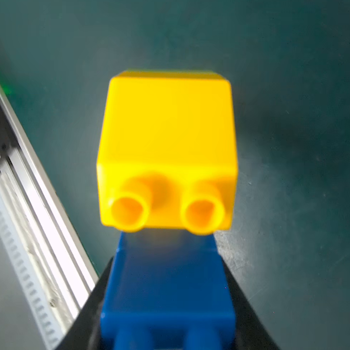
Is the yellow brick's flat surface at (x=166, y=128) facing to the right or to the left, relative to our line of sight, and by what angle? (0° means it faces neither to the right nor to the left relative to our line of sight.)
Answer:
1 degree right
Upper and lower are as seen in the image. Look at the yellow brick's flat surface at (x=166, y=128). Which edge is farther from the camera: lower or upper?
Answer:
upper
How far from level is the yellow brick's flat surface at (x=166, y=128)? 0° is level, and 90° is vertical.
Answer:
35 degrees
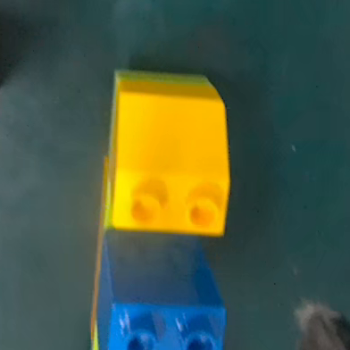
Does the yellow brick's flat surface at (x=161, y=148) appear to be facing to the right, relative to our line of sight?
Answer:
yes
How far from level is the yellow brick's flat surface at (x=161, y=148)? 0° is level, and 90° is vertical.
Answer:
26 degrees
